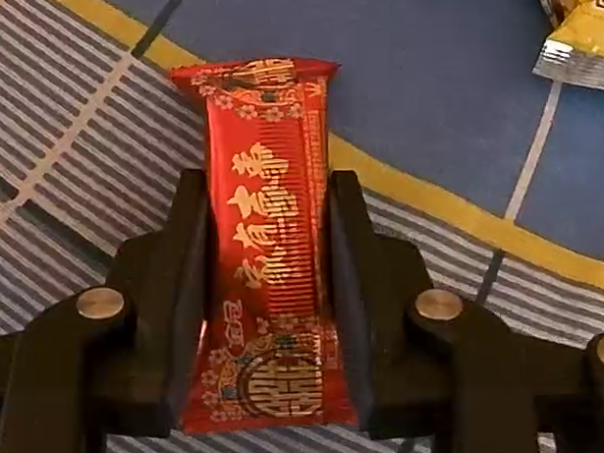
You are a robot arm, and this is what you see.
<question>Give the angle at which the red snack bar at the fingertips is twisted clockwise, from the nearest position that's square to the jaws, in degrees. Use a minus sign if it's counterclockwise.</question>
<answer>-1</answer>
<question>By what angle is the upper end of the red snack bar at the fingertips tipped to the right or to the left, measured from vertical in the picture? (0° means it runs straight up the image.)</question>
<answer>1° left</answer>
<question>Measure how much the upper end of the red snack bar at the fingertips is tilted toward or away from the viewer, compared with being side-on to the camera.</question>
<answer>1° away</answer>
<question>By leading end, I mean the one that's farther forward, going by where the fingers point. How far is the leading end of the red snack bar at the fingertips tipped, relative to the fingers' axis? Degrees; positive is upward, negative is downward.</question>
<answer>53</answer>
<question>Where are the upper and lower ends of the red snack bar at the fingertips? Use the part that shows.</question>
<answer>265,59 and 269,432</answer>
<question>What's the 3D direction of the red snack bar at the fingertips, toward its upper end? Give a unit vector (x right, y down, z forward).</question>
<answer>x=-0.02, y=-1.00, z=0.05</answer>
